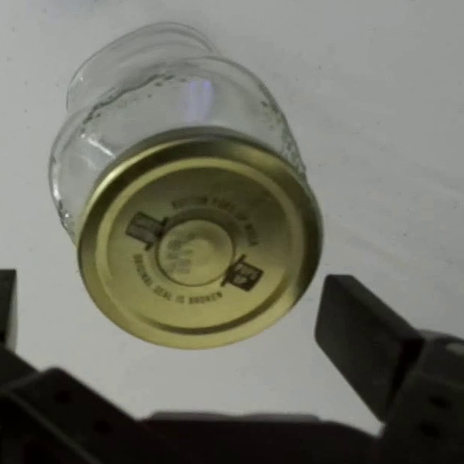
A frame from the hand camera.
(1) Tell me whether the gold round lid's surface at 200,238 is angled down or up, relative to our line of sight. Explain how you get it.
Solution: Normal (right, down, forward): (0.15, 0.40, -0.90)
Result: Down
